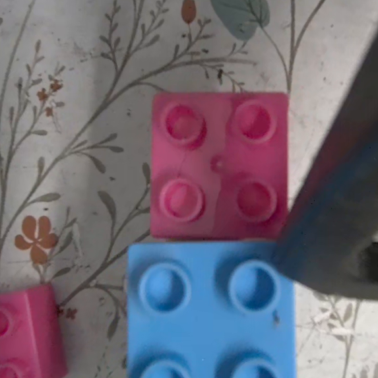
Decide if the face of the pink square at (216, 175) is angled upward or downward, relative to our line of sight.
Upward
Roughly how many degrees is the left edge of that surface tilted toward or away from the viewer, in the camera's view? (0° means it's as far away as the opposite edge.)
Away from the viewer by 5°
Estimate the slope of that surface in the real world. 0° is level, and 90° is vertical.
4°
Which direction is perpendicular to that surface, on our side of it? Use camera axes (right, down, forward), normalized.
[-0.14, -0.13, -0.98]
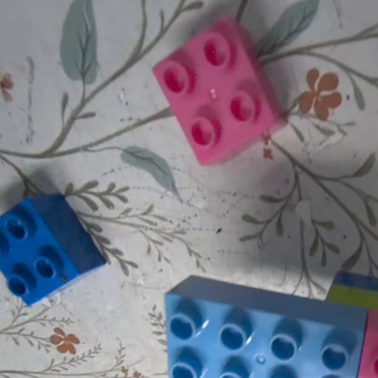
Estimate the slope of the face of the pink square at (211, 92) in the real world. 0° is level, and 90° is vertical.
3°
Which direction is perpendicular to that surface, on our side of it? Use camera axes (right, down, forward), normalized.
[-0.37, 0.11, -0.92]
